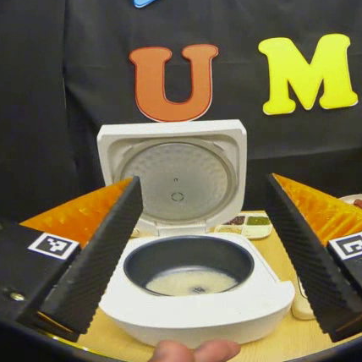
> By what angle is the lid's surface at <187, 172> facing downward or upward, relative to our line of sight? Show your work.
Normal (right, down, forward): x=0.03, y=0.62, z=-0.79
Result: Down by 36 deg
